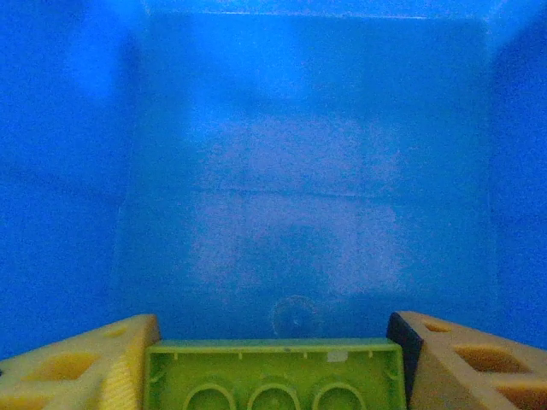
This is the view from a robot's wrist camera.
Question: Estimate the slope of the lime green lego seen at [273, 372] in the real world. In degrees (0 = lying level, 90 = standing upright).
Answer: 3 degrees

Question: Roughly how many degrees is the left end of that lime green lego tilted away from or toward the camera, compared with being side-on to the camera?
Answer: 0 degrees

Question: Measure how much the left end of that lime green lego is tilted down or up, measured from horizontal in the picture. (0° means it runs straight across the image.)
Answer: down by 1 degree

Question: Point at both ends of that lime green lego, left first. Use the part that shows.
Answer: [142, 374] and [404, 370]

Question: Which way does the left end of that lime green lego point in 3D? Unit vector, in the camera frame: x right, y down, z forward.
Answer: x=-1.00, y=0.01, z=-0.01

